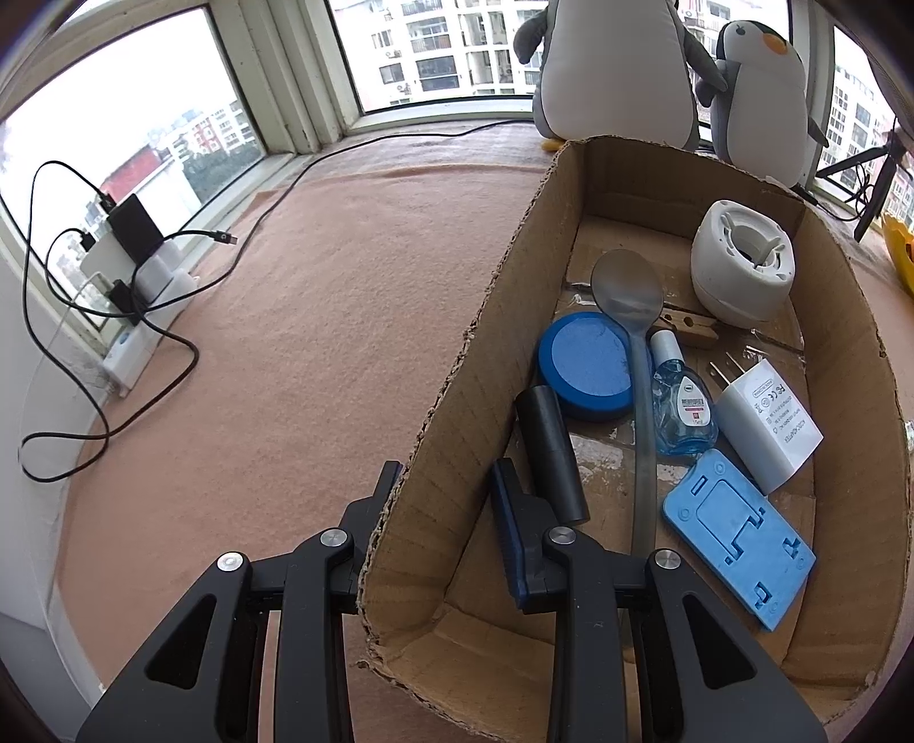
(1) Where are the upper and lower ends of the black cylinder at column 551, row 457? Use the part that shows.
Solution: column 530, row 387 and column 570, row 526
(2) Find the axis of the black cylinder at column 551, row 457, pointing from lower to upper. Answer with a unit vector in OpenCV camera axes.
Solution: x=-0.18, y=-0.82, z=0.54
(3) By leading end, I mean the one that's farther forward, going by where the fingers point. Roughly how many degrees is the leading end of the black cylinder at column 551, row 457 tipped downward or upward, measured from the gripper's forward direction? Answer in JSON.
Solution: {"direction": "up", "degrees": 43}
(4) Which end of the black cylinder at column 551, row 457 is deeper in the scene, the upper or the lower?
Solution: The upper end
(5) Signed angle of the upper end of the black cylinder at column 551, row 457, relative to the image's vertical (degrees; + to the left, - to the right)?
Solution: 16
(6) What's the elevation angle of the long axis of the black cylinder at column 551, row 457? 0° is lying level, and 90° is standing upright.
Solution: 3°
